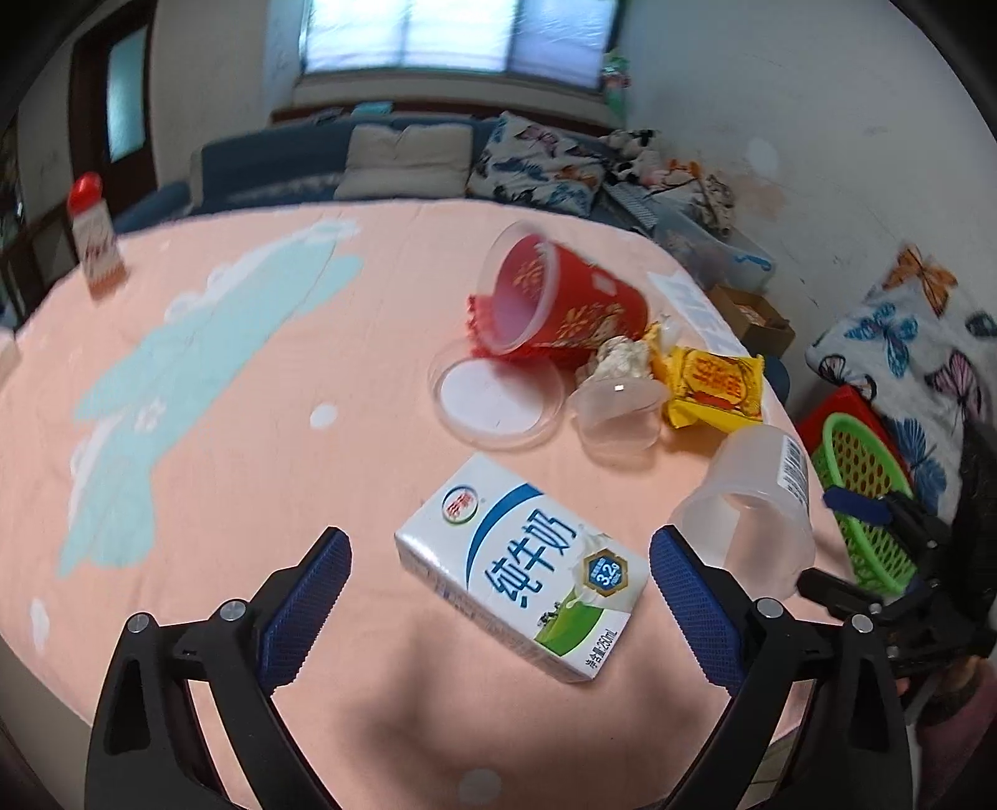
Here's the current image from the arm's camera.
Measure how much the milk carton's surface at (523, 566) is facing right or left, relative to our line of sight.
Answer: 12° right
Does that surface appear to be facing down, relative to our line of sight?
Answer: no
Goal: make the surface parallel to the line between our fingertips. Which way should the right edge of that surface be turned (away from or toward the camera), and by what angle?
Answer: turn it 7° toward the camera
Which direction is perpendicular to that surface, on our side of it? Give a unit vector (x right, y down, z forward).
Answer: [0.13, -0.68, -0.72]
